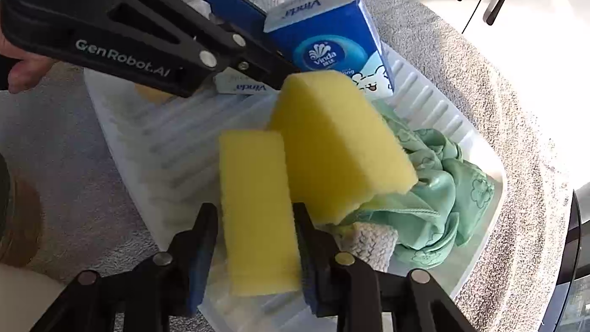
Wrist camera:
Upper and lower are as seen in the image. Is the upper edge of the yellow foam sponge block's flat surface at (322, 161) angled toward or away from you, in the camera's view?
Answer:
Toward
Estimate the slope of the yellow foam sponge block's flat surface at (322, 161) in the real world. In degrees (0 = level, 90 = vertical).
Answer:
63 degrees
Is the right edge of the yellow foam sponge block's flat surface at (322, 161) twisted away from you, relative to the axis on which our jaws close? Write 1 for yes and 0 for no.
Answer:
0
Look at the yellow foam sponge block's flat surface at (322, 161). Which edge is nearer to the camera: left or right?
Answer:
Right
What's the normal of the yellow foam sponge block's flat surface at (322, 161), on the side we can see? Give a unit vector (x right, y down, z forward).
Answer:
(-0.67, 0.22, -0.71)
